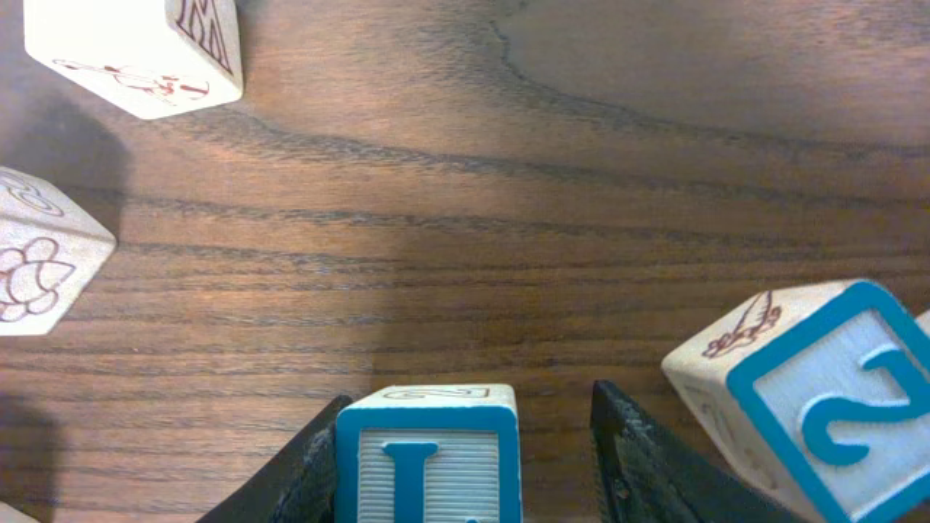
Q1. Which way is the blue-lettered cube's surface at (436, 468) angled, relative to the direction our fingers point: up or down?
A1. up

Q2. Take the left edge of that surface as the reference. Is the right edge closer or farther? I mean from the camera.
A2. closer

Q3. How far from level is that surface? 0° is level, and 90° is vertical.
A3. 2 degrees

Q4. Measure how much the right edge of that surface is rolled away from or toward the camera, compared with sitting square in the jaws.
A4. 5 degrees toward

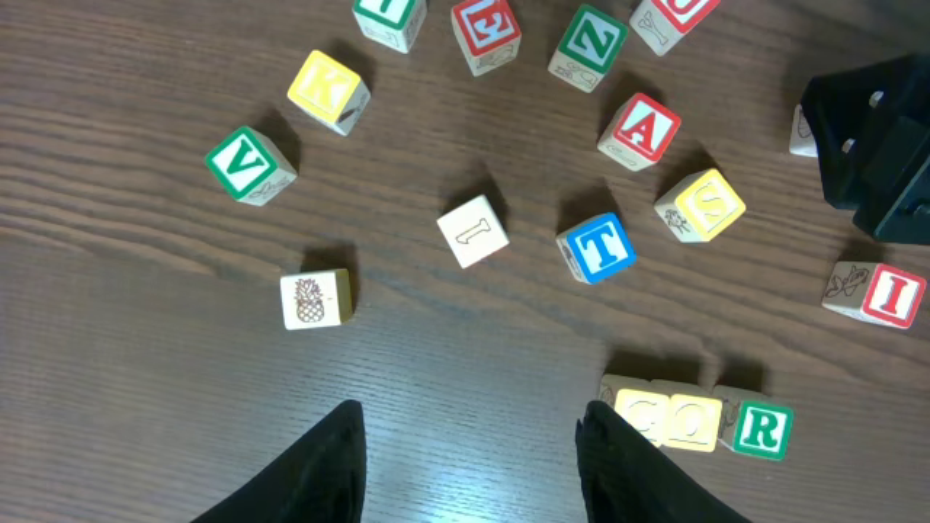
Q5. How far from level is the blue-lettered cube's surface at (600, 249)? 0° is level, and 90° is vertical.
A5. 1 degree

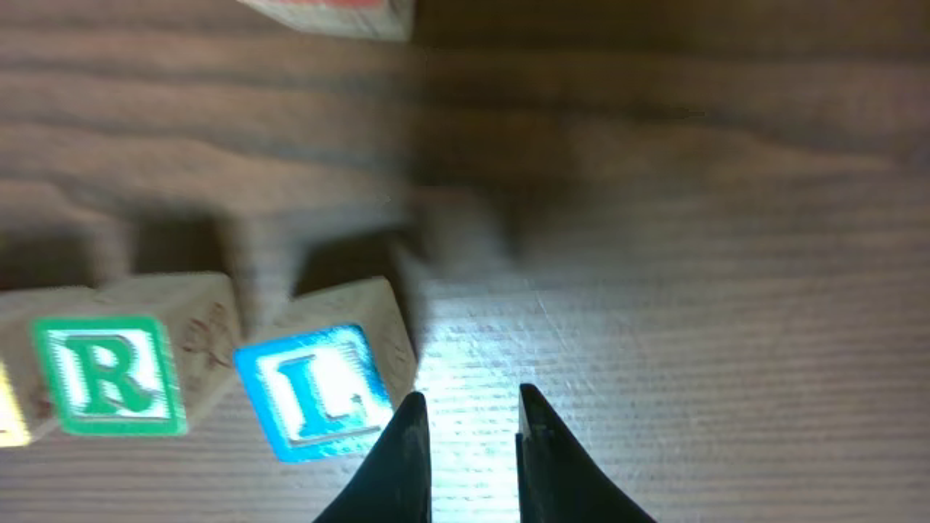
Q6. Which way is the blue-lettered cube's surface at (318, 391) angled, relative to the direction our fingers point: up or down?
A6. up

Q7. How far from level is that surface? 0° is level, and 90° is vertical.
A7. 2 degrees

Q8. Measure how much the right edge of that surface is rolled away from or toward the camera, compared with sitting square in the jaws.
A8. 1 degree toward

